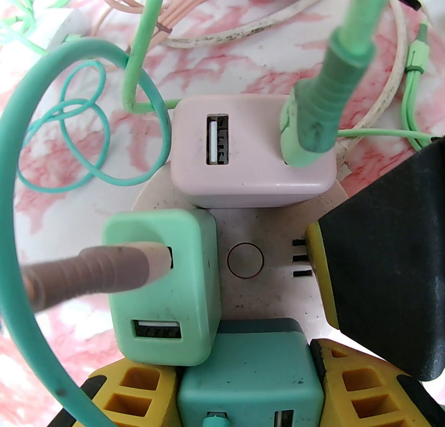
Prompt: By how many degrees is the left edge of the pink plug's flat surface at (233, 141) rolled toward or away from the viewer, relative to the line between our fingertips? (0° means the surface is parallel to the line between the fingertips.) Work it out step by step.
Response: Normal (right, down, forward): (-0.08, -0.17, -0.98)
Line between the fingertips: (1.00, 0.00, -0.04)
Result: 2° away

